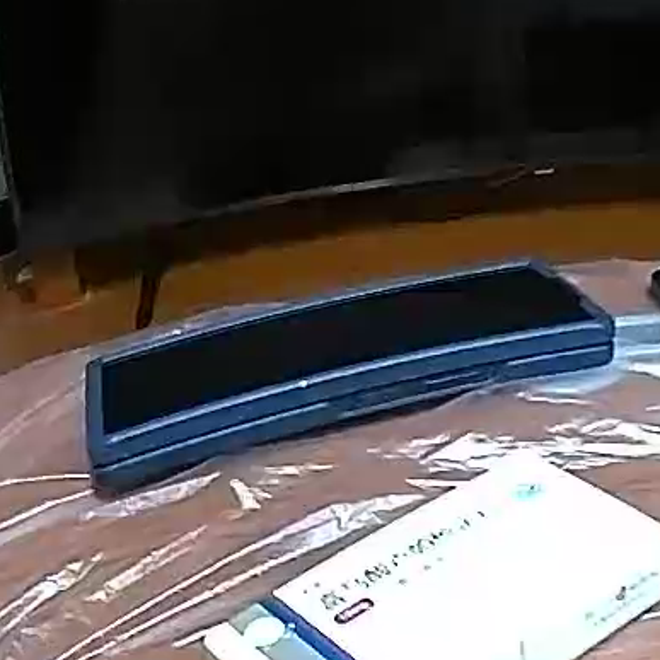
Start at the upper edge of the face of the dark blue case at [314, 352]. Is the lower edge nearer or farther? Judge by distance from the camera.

nearer

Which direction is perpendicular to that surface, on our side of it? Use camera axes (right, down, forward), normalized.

(-0.12, -0.91, -0.40)

